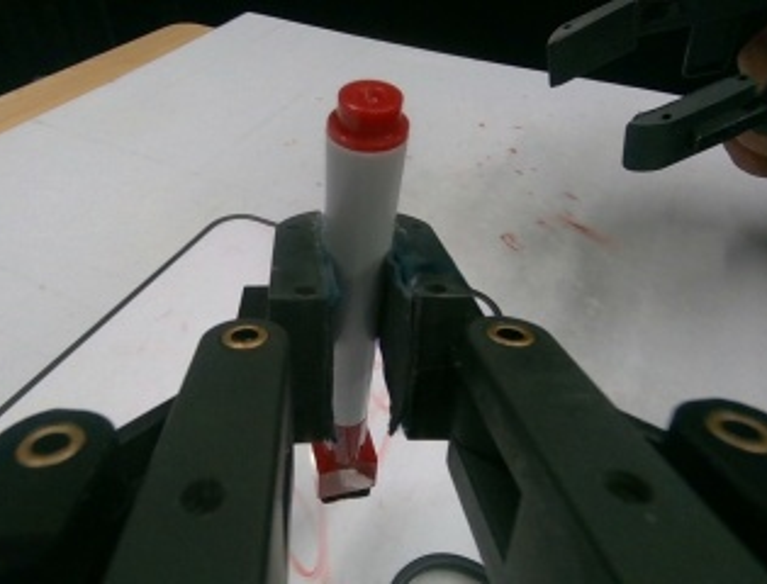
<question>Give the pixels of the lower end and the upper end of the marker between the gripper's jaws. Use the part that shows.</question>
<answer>x=349, y=502 and x=365, y=80</answer>
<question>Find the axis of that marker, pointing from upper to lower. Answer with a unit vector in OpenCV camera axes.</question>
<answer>(-0.06, 0.76, 0.65)</answer>
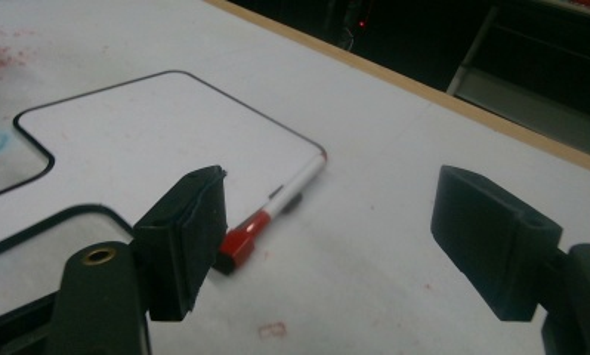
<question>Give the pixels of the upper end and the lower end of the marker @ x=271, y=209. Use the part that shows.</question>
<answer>x=325, y=155 and x=214, y=267</answer>
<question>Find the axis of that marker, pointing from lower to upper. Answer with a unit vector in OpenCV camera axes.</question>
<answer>(0.49, -0.47, 0.73)</answer>
